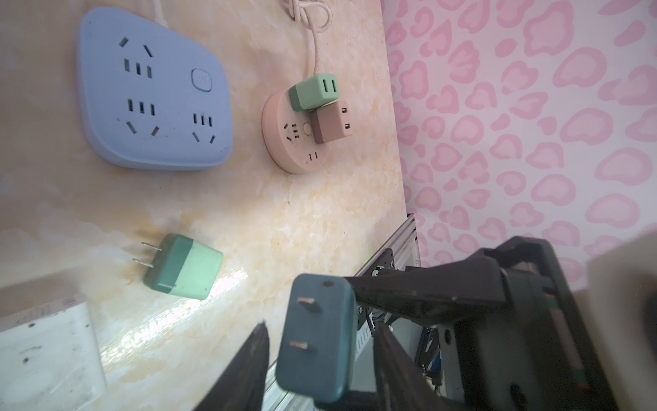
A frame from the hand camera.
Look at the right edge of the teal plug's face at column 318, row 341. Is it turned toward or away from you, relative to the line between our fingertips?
Toward me.
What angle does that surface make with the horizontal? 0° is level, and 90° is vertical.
68 degrees.
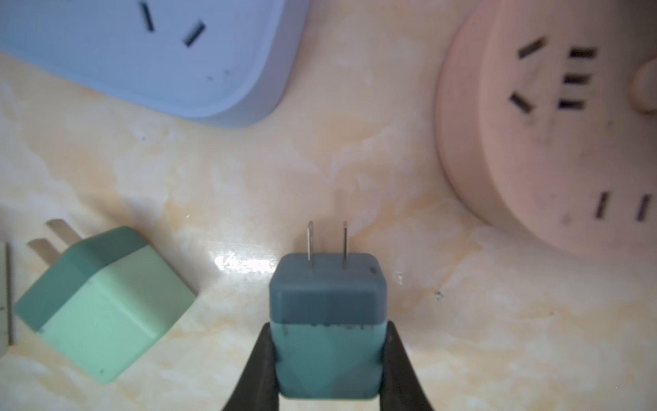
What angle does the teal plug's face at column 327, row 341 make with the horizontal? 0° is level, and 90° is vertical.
1 degree.
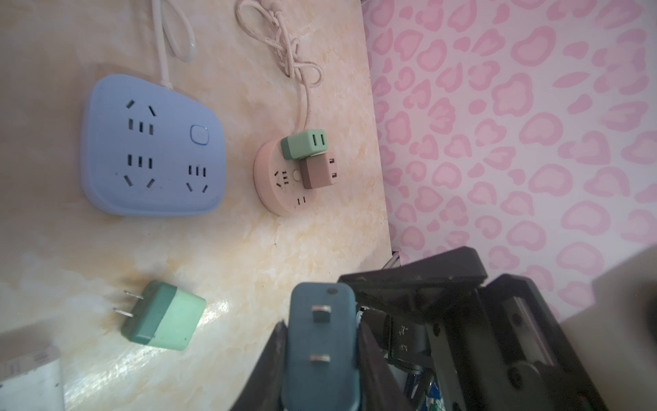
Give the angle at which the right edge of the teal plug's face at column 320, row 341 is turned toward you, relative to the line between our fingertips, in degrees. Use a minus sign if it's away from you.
1
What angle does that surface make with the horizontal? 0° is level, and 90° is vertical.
60 degrees.
